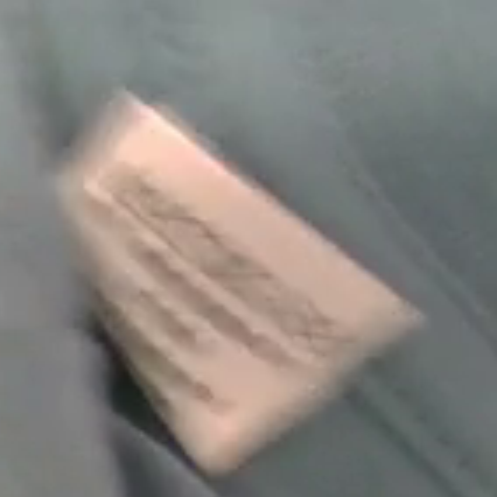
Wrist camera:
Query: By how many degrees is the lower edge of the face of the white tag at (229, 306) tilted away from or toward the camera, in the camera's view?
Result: Toward the camera by 1 deg
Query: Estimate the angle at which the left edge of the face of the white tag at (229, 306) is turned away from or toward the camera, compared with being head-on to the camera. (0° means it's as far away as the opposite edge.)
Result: Toward the camera by 4 deg
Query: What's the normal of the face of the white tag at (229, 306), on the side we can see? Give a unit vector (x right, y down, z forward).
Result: (0.08, -0.04, -1.00)
